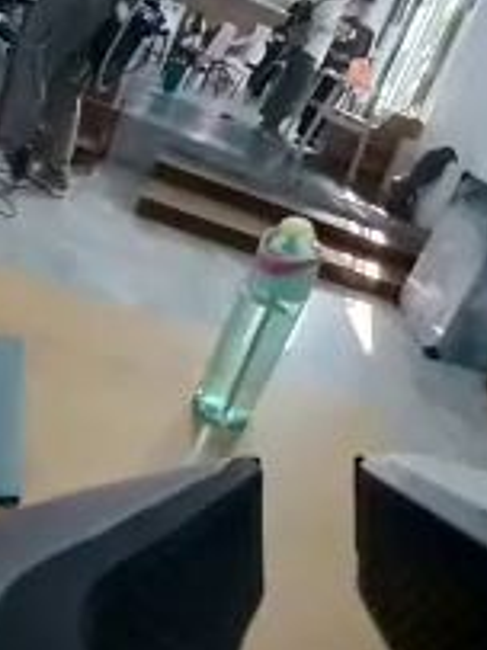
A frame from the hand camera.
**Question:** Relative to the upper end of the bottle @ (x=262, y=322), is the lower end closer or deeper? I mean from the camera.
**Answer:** Deeper.

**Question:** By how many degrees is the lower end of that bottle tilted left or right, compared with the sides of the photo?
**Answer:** Left by 26°.

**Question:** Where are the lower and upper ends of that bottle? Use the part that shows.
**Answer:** (x=213, y=424) and (x=310, y=223)

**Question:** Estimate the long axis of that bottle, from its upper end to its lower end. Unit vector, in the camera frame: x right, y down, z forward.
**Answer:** [-0.36, 0.79, 0.49]

